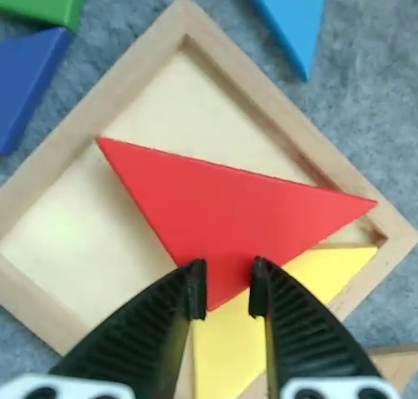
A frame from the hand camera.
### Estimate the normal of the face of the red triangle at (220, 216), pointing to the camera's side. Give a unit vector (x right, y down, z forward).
x=-0.05, y=0.18, z=-0.98

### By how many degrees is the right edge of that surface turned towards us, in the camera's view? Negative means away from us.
1

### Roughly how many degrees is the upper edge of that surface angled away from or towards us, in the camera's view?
13° towards us.

